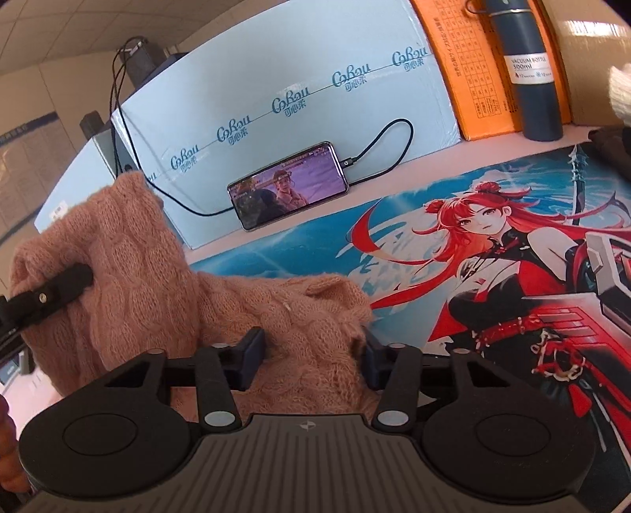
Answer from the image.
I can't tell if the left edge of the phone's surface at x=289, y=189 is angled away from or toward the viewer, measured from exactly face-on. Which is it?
away

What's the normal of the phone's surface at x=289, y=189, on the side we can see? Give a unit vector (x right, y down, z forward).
x=-0.18, y=0.27, z=-0.95

